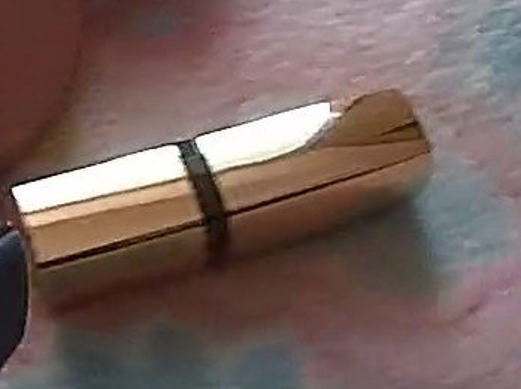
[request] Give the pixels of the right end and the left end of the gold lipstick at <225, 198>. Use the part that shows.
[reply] <427, 137> and <22, 255>
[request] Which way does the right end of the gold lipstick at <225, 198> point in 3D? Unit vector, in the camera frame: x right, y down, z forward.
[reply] x=0.93, y=-0.28, z=0.24
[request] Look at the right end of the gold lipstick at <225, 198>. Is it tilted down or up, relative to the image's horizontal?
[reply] up
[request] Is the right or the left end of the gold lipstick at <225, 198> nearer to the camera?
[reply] the left end
